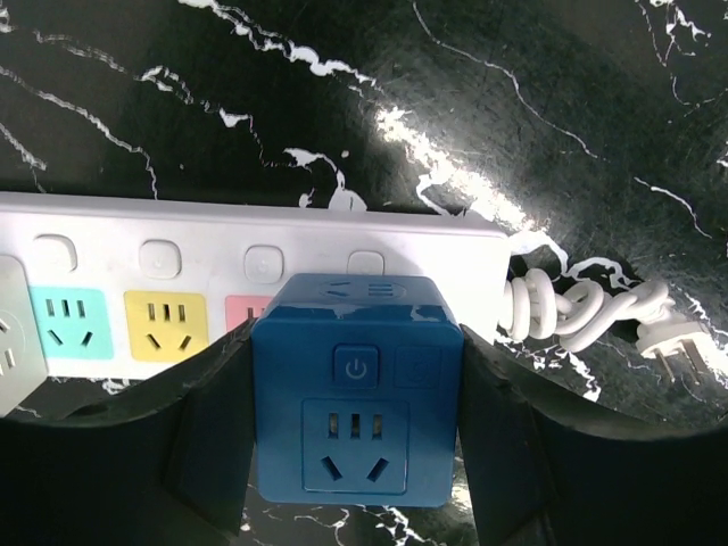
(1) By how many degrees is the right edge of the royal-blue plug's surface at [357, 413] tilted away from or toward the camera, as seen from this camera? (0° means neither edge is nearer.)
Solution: Toward by 1°.
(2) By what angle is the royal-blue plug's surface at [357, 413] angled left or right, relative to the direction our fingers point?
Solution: 0°.
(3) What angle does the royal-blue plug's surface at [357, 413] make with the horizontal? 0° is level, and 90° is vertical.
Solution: 11°.
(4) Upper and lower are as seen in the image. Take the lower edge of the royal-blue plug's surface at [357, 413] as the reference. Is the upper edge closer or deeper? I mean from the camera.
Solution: Closer.
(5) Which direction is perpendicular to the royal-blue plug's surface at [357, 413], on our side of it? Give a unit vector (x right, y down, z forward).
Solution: [0.00, 0.17, -0.99]
